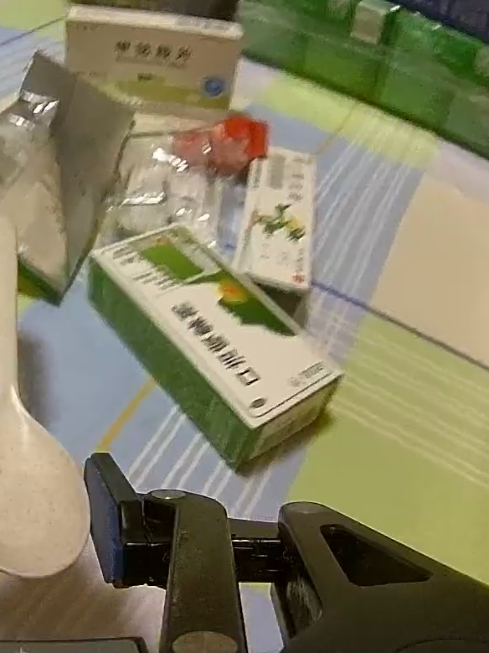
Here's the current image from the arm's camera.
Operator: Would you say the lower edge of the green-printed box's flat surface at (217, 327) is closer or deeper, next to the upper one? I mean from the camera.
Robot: closer
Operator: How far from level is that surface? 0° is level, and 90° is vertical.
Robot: 2 degrees
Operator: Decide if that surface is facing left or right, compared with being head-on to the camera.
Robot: right
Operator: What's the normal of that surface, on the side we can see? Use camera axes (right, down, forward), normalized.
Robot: [0.23, -0.70, -0.68]
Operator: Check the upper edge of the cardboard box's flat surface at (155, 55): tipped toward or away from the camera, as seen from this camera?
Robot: toward
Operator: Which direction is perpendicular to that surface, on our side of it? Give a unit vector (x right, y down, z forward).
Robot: [0.05, 0.73, -0.68]
